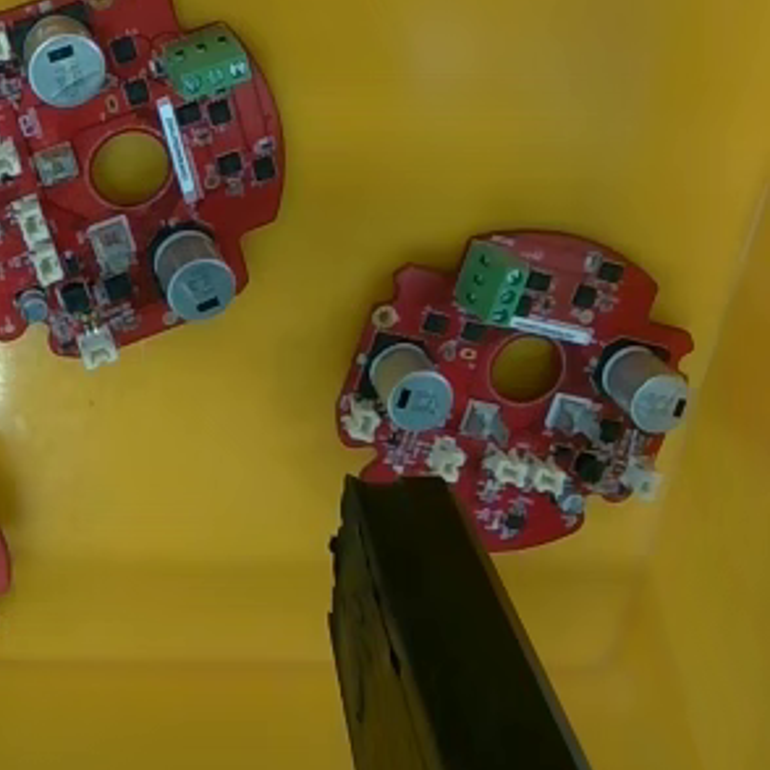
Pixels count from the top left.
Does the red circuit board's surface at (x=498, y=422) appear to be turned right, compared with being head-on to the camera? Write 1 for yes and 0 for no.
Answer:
1
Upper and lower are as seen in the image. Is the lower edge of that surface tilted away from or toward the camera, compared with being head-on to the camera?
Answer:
Away from the camera
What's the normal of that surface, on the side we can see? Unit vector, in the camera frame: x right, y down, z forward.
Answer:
x=0.32, y=0.47, z=-0.82
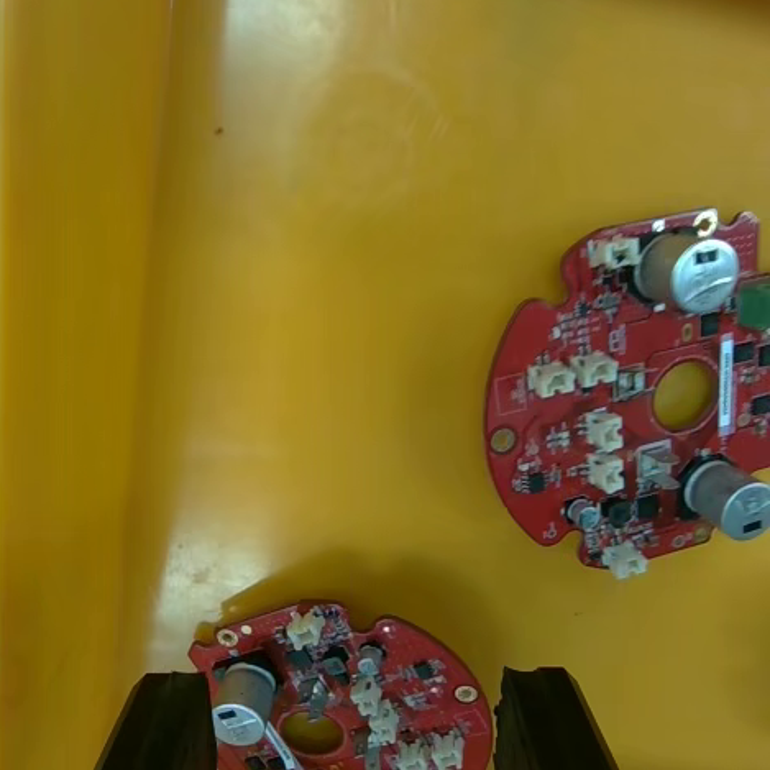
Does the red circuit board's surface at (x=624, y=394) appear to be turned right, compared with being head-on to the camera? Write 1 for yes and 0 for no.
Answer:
1
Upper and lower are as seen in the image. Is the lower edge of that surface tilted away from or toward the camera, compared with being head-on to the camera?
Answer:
Away from the camera
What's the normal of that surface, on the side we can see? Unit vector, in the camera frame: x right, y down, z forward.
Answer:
x=0.24, y=0.28, z=-0.93
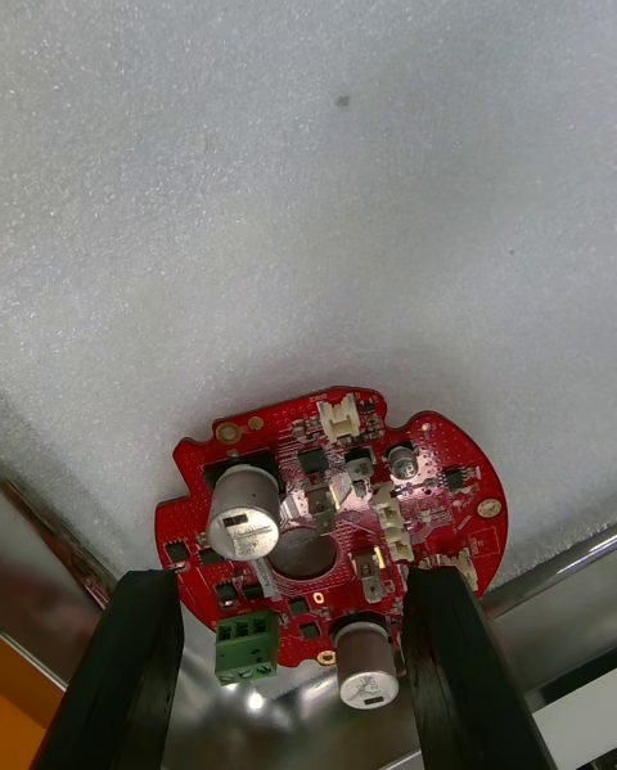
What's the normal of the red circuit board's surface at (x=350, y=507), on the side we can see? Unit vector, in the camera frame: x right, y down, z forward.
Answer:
x=0.05, y=0.47, z=-0.88
